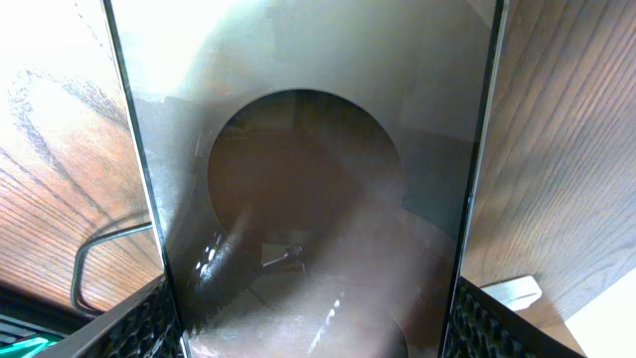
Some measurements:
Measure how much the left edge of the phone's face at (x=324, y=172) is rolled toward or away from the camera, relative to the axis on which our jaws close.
1° away
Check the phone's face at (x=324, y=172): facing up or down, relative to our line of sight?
down
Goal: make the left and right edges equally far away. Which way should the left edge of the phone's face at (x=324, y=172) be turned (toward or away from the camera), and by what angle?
turn it 1° toward the camera
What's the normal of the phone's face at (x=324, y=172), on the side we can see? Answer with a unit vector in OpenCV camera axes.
(-0.03, 0.33, -0.94)
